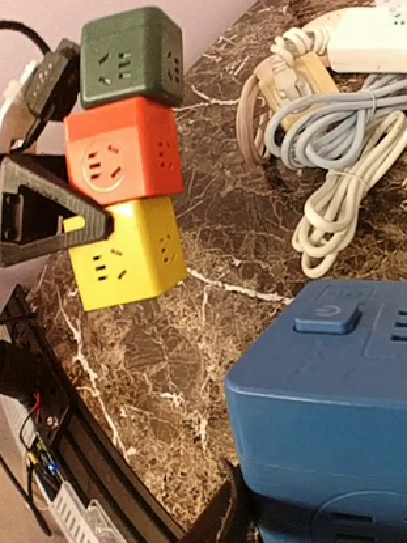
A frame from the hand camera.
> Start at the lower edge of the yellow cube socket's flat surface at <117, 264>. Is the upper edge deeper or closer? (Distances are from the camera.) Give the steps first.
Normal (right, down, forward): x=-0.26, y=0.22, z=-0.94
Result: closer
